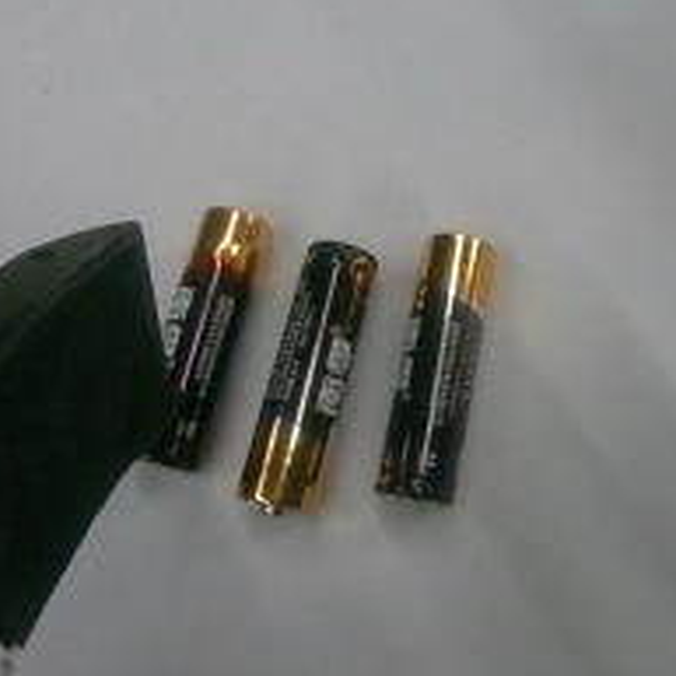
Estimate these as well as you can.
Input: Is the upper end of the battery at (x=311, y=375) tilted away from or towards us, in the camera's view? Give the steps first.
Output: Ends: upper (x=347, y=244); lower (x=272, y=514)
Axis, lower to upper (right, down, forward): [0.25, -0.94, 0.22]
Result: Away.
